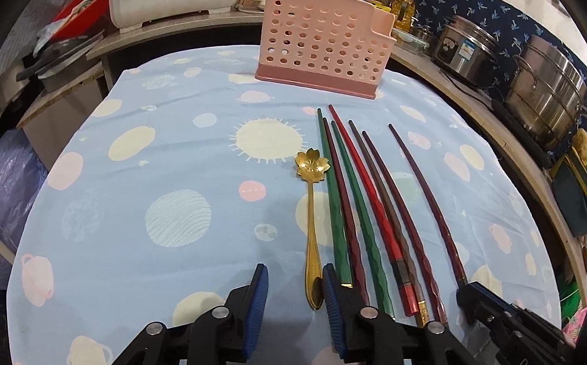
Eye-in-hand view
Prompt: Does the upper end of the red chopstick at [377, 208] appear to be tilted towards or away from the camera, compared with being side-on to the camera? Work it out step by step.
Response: Ends: upper [329, 104]; lower [412, 316]
Axis, lower to upper (right, down, forward): [-0.13, -0.74, 0.66]
Result: away from the camera

